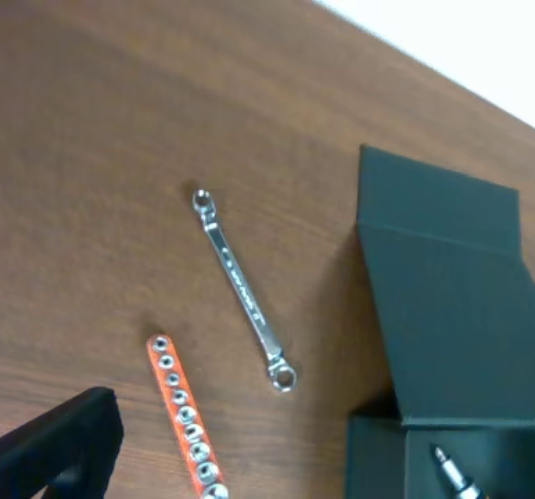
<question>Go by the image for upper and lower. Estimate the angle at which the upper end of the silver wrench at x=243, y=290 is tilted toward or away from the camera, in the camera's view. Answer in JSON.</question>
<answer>{"direction": "away", "degrees": 5}</answer>
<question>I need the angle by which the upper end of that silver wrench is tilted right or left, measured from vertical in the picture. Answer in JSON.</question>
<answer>{"direction": "left", "degrees": 26}</answer>
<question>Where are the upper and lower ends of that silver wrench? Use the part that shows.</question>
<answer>x=194, y=191 and x=292, y=389</answer>
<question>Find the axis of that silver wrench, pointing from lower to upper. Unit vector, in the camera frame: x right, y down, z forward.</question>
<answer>x=-0.44, y=-0.89, z=0.14</answer>
